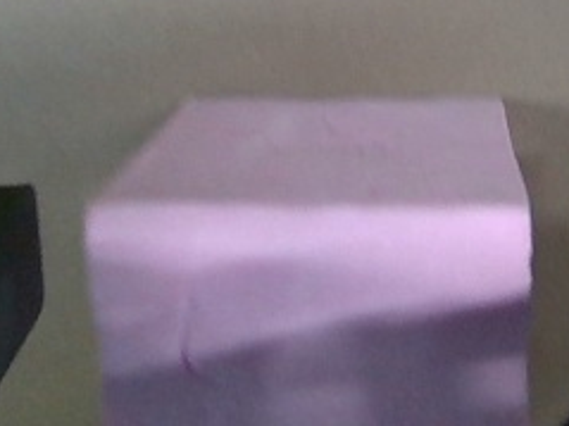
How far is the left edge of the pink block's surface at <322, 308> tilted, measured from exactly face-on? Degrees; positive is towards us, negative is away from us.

-7

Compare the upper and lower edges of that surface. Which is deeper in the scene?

The lower edge.

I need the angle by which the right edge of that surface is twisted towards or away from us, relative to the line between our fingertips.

4° towards us.

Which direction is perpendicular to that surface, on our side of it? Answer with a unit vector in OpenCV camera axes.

(-0.15, 0.43, -0.89)

